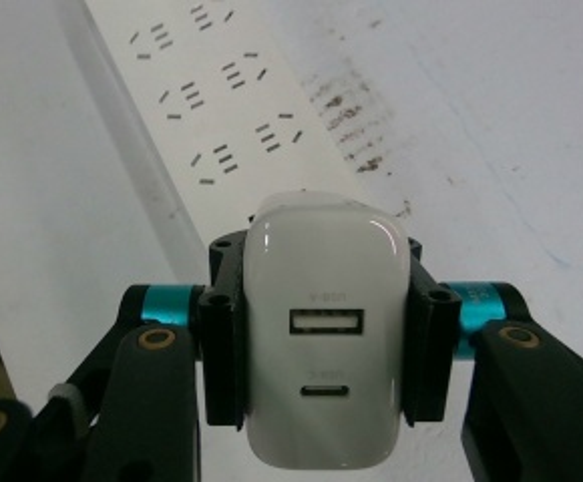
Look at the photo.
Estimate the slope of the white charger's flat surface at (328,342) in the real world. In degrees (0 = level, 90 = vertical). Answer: 19°
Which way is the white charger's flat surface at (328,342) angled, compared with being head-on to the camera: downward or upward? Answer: down
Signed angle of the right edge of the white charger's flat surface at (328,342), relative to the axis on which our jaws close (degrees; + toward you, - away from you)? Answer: 1
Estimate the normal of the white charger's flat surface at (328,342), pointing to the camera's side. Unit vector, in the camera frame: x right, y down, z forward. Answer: x=0.06, y=0.14, z=-0.99
